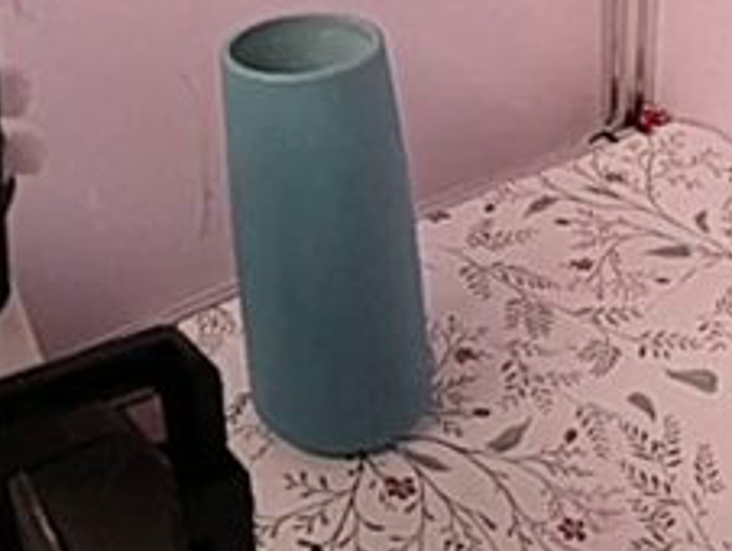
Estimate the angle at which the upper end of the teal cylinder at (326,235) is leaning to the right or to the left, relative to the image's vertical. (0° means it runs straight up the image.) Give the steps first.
Ends: upper (293,15); lower (355,454)
Result: 8° to the left

